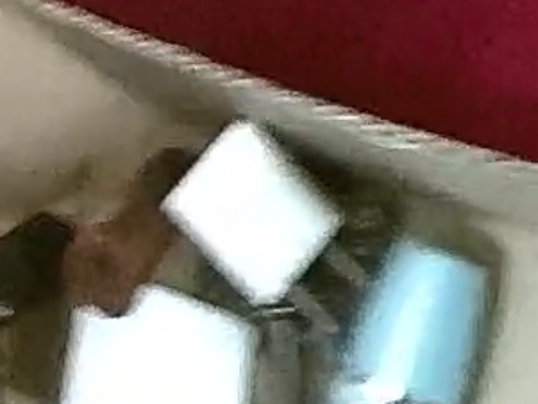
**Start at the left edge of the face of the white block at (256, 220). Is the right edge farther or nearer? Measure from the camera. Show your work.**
Normal (right, down, forward): [-0.16, 0.00, -0.99]
Result: nearer

